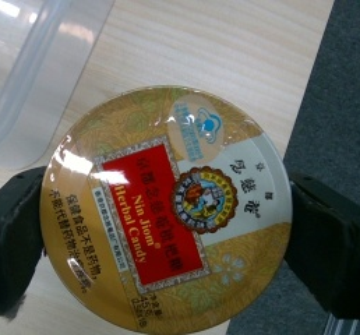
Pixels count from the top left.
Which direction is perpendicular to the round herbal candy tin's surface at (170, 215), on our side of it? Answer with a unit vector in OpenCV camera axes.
[0.14, -0.02, -0.99]
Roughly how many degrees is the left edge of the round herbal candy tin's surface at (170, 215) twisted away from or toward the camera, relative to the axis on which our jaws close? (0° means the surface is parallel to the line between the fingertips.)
1 deg away
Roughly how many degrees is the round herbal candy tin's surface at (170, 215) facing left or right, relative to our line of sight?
7 deg right
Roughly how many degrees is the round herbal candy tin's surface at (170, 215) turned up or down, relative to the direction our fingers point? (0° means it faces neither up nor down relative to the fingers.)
19 deg up
